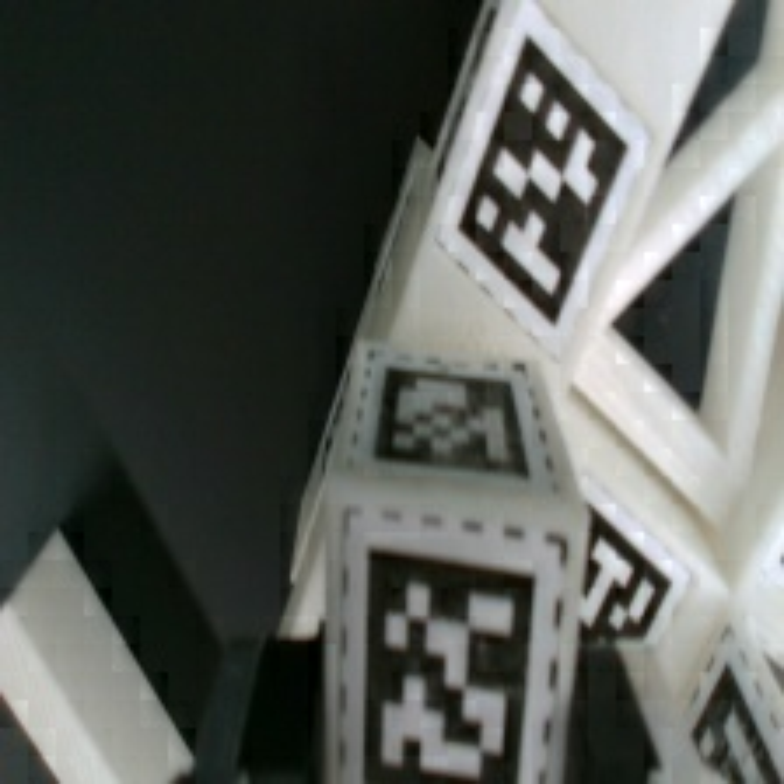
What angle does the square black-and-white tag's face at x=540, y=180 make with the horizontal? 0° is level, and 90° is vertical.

2°

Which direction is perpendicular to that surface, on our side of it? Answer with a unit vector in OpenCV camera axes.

x=-0.07, y=0.36, z=-0.93

